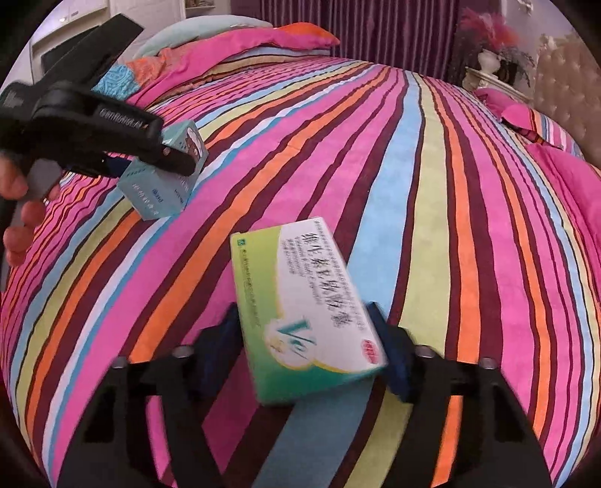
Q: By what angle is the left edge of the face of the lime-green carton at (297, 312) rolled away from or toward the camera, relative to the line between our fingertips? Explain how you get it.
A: Normal (right, down, forward): x=-0.02, y=-0.61, z=-0.79
Line between the fingertips: x=1.00, y=0.00, z=-0.01
Result: 0 degrees
